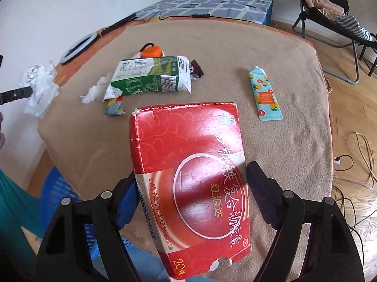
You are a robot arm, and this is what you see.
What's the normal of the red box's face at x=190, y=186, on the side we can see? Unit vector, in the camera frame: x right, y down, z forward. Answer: (0.34, -0.01, -0.94)
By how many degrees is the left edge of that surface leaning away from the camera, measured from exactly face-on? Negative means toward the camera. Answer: -21
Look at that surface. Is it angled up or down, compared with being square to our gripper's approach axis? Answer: Up.
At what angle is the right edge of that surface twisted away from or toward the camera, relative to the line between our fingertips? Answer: 23° away from the camera.
